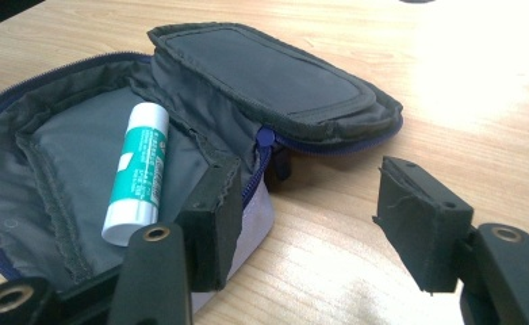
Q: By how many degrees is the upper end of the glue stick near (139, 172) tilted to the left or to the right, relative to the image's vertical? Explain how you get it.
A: Ends: upper (151, 103); lower (126, 245)
Result: Right by 10 deg.
